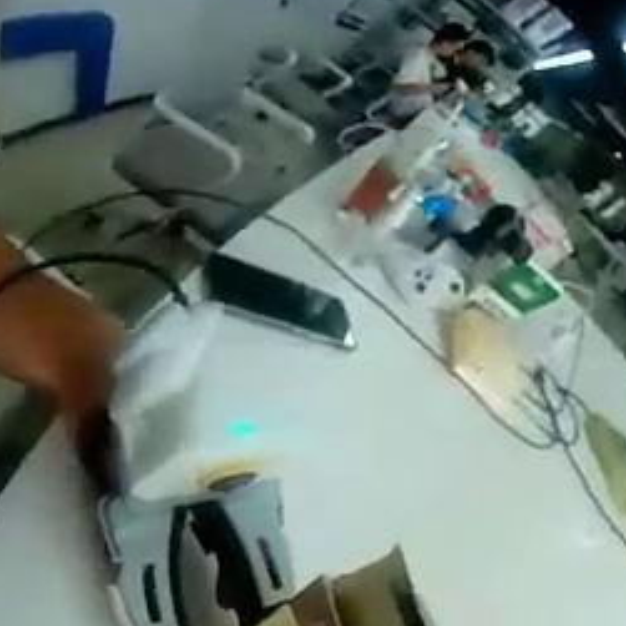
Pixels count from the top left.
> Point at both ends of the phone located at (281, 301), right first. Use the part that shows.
(361, 332) and (201, 273)
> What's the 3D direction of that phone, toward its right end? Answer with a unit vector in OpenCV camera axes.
(0.82, 0.34, 0.46)
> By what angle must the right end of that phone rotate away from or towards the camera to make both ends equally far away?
Turn it 25° towards the camera.
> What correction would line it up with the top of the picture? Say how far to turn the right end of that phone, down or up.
Turn it 20° up.
